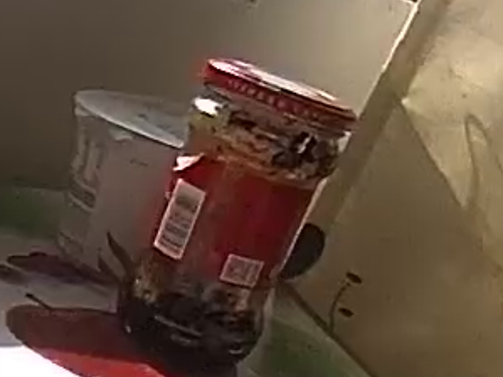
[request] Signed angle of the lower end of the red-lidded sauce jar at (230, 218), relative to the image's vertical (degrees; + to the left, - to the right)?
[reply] 20
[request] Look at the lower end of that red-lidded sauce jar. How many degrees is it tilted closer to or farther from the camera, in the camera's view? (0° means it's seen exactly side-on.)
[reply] farther from the camera by 13°
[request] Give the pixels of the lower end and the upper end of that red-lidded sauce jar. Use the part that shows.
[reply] (178, 363) and (282, 76)
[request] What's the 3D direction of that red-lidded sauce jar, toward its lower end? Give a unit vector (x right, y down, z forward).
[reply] [-0.33, 0.93, 0.18]
